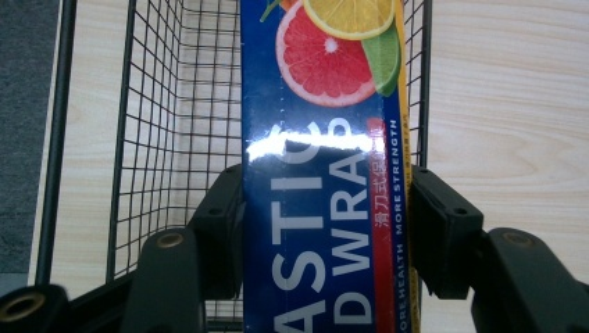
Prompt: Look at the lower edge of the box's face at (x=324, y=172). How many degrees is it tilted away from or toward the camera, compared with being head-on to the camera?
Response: 4° toward the camera.

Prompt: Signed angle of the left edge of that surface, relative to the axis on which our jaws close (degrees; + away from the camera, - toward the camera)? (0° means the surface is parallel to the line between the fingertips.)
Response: 1

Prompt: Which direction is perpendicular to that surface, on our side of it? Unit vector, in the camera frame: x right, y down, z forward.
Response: (-0.02, -0.10, -1.00)

